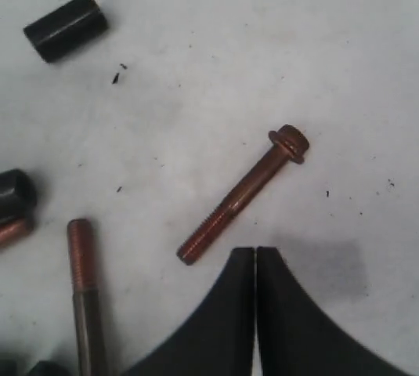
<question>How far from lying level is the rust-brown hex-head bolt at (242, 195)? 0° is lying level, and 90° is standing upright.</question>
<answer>0°.</answer>
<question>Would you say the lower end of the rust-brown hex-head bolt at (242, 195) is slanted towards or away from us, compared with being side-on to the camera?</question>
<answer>Towards.</answer>
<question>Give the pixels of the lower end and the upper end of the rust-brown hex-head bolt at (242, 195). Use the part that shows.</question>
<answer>(181, 260) and (300, 131)</answer>
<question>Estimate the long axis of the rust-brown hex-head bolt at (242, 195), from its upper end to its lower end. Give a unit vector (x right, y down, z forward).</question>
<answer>[-0.68, 0.72, -0.11]</answer>
